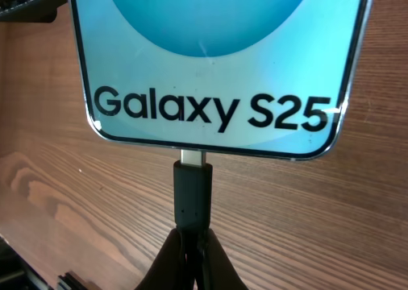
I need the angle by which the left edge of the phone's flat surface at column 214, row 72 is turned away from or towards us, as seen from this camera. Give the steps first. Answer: Normal (right, down, forward): (-0.22, 0.36, -0.91)
Result: away from us by 10 deg
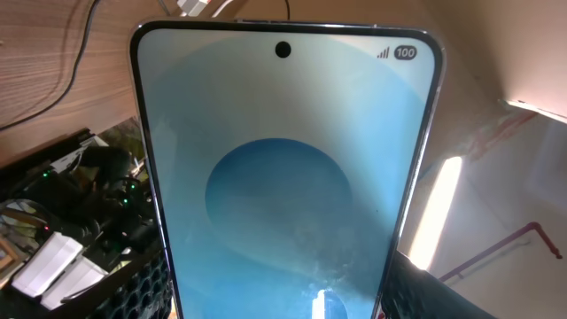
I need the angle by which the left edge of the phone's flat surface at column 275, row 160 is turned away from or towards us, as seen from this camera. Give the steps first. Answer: Normal (right, down, forward): (-0.03, 0.38, -0.93)
Result: away from us by 3 deg
